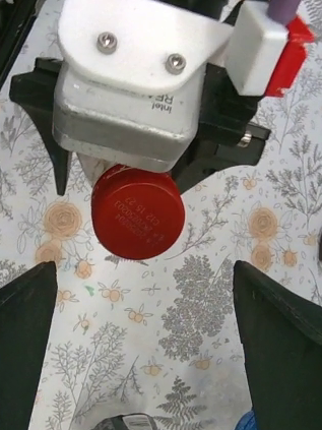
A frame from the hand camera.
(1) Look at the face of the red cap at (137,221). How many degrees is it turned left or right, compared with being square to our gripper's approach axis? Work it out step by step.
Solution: Normal (right, down, forward): (0.11, 0.49, -0.86)
Fingers: (-0.02, -0.76, 0.65)
Result: Right by 5°.
